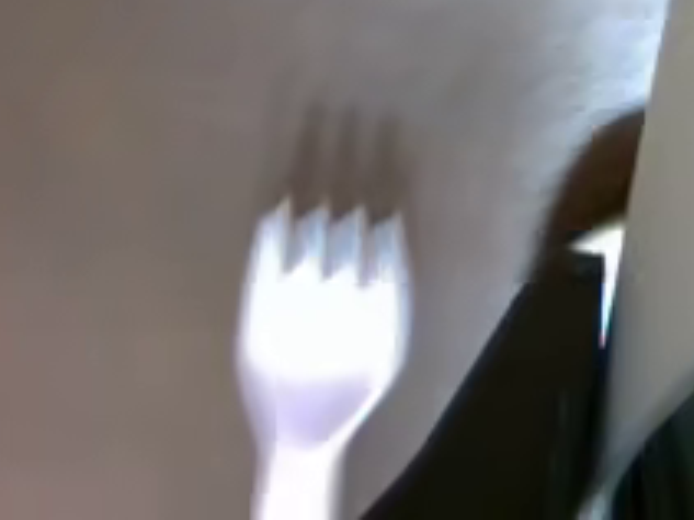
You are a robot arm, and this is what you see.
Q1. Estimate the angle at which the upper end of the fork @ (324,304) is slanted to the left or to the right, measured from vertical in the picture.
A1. Right by 8°

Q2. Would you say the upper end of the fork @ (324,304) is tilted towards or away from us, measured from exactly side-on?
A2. Towards

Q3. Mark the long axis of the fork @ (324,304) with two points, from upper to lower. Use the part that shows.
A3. (349,113) and (295,519)

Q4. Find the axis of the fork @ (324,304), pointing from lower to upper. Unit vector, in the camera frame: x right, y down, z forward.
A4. [0.08, -0.74, -0.67]

